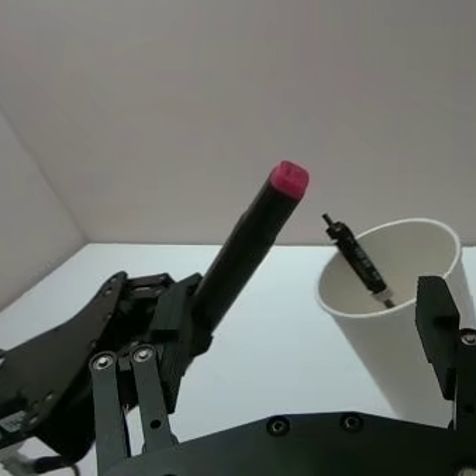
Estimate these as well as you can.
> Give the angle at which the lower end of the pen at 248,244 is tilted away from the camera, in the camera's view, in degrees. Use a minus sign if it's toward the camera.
40
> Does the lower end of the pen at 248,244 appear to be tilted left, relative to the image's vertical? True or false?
True
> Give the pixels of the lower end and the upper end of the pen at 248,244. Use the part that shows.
194,327 and 299,165
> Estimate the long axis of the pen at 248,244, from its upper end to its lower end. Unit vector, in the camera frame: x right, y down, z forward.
x=-0.41, y=0.66, z=0.63
